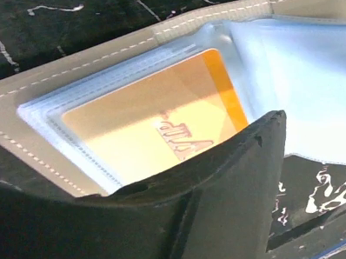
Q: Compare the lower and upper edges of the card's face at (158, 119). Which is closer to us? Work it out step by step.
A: Normal (right, down, forward): (0.23, 0.70, -0.67)
Result: Upper
